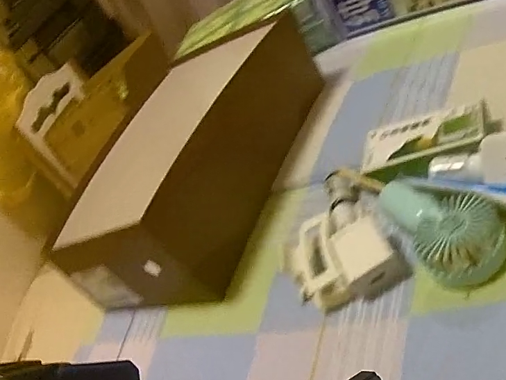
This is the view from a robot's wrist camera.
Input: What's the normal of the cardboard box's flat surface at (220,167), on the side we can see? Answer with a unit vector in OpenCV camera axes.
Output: (0.73, -0.14, -0.67)
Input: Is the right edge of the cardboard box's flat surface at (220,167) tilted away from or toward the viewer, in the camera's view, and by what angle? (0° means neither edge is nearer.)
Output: 44 degrees away
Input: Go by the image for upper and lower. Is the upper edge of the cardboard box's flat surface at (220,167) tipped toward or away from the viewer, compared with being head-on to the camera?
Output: away
